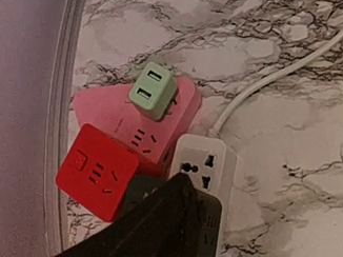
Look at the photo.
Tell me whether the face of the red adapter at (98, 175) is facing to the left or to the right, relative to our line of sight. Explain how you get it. Normal (right, down, forward): (-0.28, -0.23, -0.93)
Result: to the left
